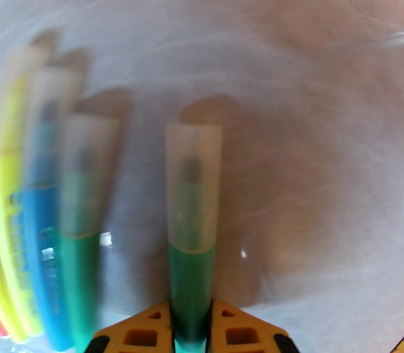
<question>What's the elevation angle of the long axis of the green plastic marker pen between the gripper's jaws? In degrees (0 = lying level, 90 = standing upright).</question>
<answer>10 deg.</answer>
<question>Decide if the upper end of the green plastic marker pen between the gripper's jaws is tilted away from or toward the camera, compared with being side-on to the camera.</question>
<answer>Toward.</answer>
